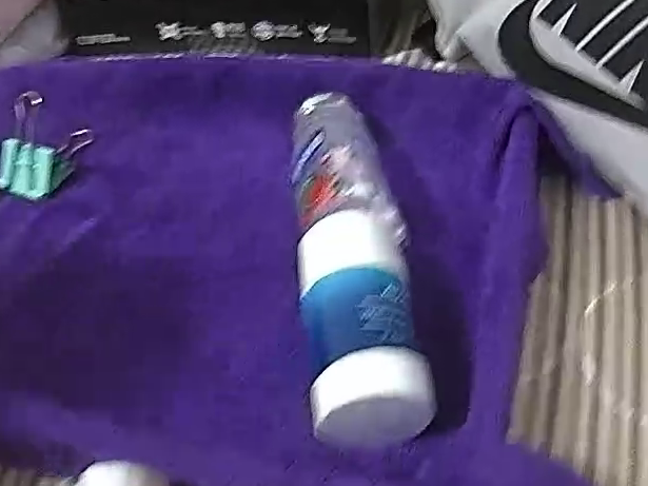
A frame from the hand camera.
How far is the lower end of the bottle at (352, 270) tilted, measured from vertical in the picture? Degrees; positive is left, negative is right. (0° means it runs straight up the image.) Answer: -9
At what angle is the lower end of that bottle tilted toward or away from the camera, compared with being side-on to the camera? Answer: toward by 45 degrees
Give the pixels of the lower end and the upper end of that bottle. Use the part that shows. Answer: (378, 447) and (323, 94)
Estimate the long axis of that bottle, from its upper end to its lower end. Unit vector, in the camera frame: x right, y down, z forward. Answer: [0.09, 0.72, -0.69]
